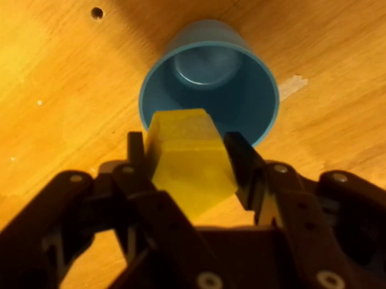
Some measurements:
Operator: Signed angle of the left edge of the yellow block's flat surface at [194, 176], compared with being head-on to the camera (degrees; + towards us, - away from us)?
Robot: 12
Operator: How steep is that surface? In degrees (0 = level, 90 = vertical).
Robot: 14°
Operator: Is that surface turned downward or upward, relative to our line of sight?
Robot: downward
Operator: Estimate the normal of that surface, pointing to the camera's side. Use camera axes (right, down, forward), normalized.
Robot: x=0.17, y=0.48, z=-0.86
